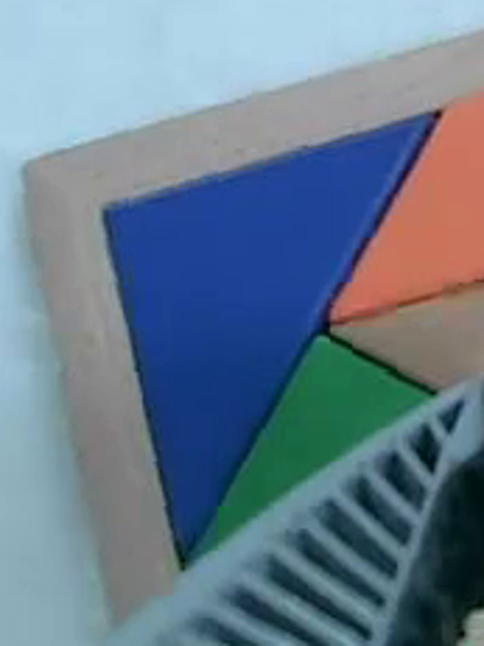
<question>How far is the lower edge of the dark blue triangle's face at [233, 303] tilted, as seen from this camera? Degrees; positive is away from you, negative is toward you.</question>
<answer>-6</answer>
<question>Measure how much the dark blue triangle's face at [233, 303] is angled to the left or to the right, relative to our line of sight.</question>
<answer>Left by 14 deg.</answer>
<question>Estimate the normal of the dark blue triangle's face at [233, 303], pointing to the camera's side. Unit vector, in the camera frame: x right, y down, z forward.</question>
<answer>x=-0.23, y=-0.08, z=-0.97</answer>
